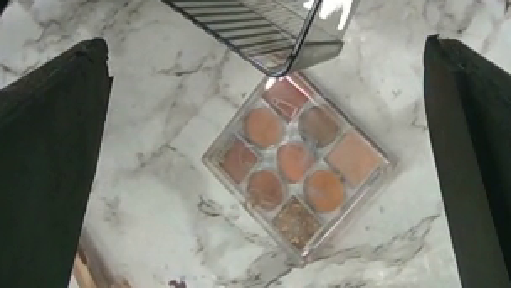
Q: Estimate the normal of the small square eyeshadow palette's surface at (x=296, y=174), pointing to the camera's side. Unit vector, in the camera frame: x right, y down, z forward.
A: x=-0.40, y=0.27, z=-0.88
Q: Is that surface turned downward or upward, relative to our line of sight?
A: Down
